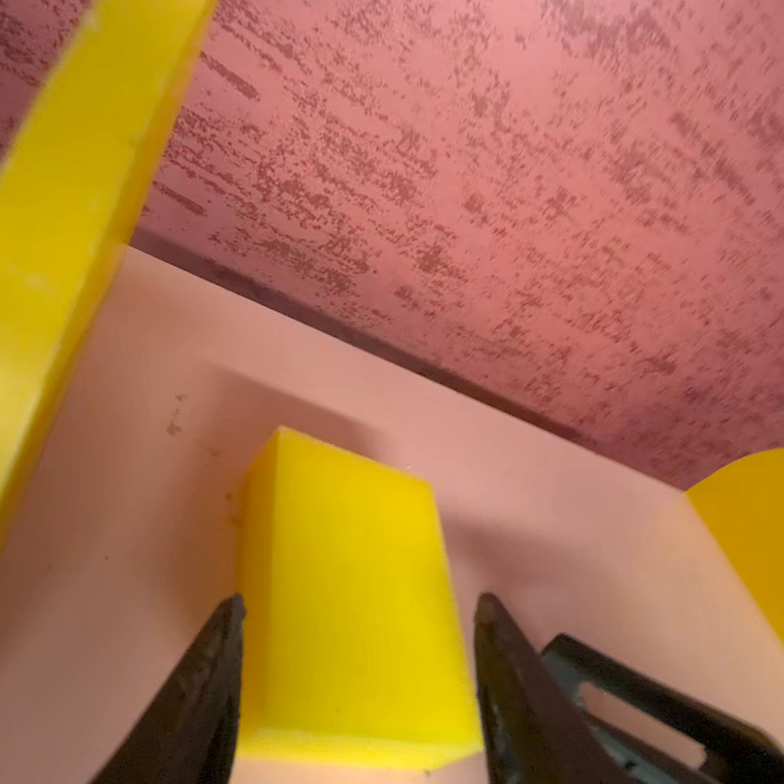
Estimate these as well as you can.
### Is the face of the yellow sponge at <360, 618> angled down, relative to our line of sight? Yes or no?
No

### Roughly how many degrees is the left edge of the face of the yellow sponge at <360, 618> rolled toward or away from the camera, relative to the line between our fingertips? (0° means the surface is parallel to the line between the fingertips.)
Toward by 32°

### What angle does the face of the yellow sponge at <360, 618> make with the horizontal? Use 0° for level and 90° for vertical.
1°

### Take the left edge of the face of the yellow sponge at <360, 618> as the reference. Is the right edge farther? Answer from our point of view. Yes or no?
Yes

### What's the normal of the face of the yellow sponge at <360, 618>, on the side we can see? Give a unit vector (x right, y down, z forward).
[0.57, -0.62, -0.55]

